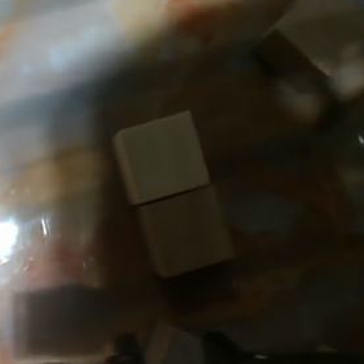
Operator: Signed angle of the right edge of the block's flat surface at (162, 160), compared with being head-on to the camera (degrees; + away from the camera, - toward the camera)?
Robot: 8
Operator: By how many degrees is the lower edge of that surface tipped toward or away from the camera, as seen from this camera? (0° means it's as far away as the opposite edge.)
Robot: Toward the camera by 6 degrees.
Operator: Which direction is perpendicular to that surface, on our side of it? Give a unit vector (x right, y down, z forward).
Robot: x=0.16, y=-0.06, z=-0.98
